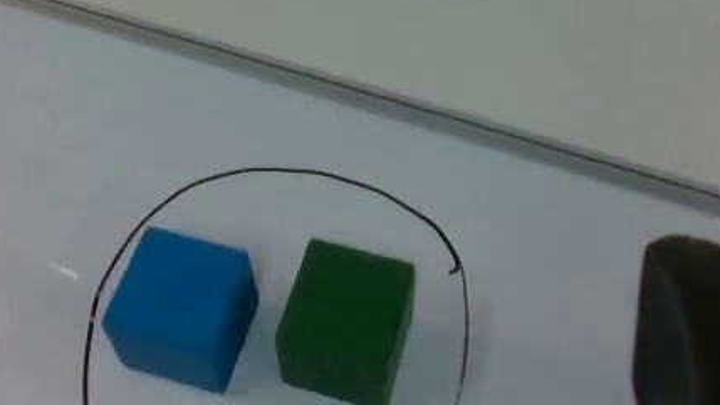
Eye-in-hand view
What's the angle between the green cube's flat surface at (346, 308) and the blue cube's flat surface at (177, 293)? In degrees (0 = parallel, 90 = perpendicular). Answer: 2 degrees
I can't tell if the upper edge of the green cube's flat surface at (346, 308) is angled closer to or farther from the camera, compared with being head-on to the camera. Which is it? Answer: farther
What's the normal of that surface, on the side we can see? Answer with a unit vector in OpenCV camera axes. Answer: [0.00, -0.50, -0.86]
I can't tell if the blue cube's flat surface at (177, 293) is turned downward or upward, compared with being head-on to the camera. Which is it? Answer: up
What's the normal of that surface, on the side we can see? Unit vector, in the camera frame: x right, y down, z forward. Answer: [0.02, -0.50, -0.87]
